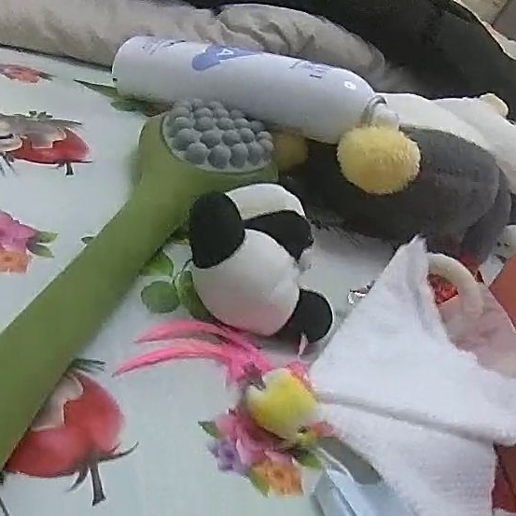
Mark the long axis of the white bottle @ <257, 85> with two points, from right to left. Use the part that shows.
<397, 124> and <114, 59>
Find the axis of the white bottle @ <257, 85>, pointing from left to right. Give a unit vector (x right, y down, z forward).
[0.85, 0.33, -0.41]
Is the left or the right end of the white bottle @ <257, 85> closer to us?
Right.
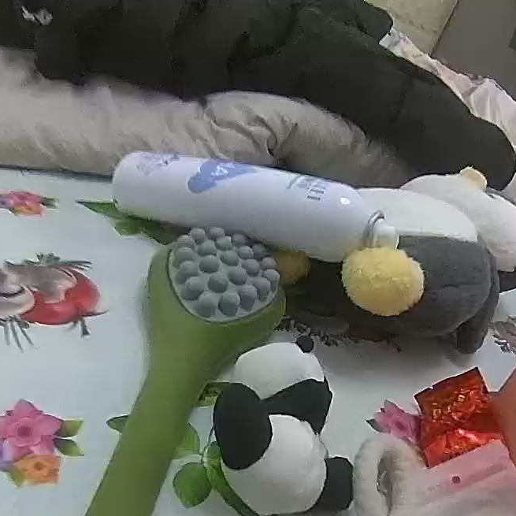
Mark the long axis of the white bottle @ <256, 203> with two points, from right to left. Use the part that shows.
<398, 240> and <112, 178>
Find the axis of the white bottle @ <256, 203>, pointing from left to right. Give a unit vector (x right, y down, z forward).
[0.88, 0.24, -0.41]
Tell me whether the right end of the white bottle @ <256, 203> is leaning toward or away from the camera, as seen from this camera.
Toward.
